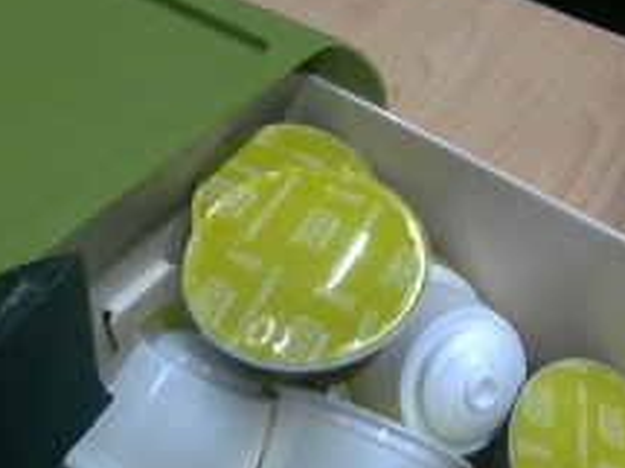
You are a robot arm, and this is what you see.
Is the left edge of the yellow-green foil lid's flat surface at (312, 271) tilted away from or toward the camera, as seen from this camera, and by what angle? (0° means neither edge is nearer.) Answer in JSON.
{"direction": "away", "degrees": 3}
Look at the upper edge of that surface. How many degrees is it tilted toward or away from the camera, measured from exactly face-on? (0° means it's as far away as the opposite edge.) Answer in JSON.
{"direction": "away", "degrees": 34}
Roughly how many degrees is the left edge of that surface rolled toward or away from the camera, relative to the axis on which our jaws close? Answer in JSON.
{"direction": "away", "degrees": 2}
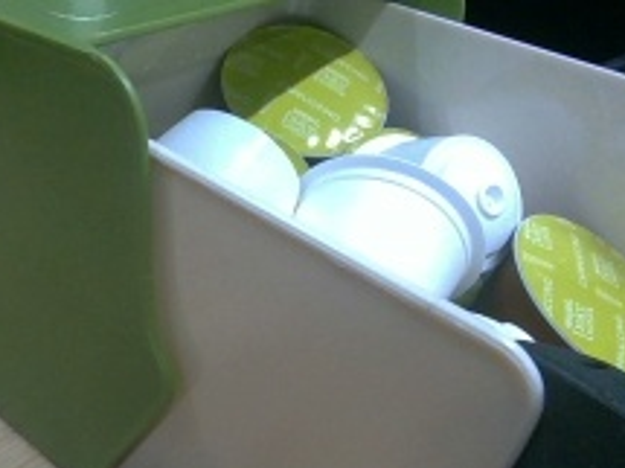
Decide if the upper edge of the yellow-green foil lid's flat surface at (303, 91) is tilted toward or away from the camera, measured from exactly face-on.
Away
